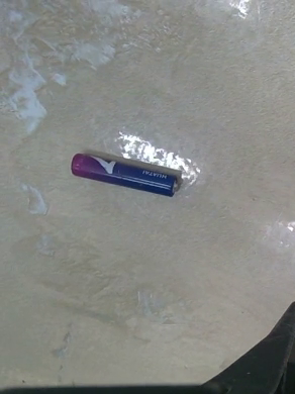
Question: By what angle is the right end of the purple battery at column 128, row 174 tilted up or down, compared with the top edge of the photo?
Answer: down by 10 deg

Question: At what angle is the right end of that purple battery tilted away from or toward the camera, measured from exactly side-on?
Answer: toward by 12 deg

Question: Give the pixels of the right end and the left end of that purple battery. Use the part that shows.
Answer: column 180, row 183 and column 71, row 164

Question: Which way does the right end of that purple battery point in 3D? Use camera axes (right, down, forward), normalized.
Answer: [0.97, 0.15, -0.17]

